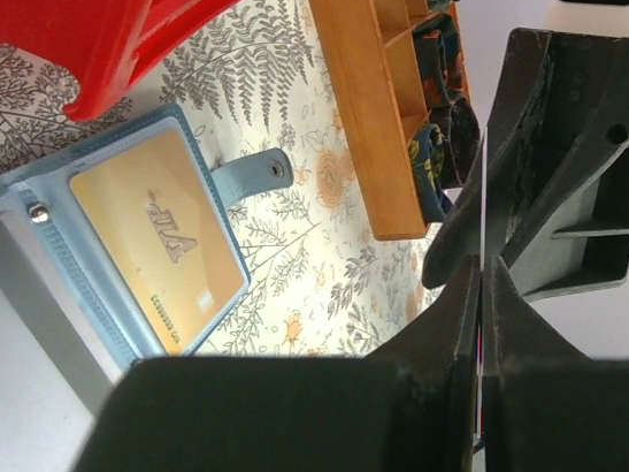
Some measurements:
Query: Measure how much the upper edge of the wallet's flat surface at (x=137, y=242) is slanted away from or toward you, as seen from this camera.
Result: 1° away
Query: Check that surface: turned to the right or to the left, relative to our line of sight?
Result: right
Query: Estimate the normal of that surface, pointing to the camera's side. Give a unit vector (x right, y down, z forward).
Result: (0.85, -0.03, -0.52)
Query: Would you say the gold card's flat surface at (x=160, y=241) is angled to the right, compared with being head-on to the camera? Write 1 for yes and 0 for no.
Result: 1
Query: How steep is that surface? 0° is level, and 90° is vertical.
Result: 2°
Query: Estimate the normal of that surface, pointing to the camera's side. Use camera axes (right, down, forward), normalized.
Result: (0.86, -0.03, -0.50)
